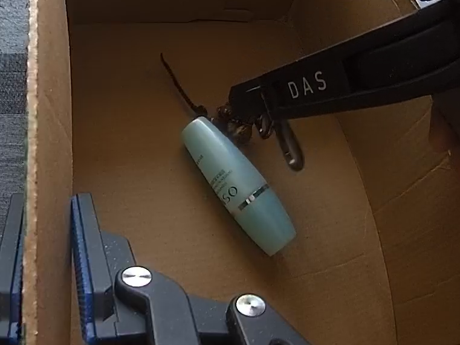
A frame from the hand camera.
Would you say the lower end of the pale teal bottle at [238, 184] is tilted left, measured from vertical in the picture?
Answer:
No.
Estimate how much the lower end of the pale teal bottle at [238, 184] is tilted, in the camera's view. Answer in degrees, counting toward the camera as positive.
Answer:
6
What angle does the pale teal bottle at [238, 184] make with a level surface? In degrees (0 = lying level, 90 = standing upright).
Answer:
0°.
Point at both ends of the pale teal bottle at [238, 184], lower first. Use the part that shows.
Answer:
[282, 247] and [190, 122]
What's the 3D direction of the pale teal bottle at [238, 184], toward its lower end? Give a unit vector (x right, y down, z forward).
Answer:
(0.62, 0.78, -0.13)
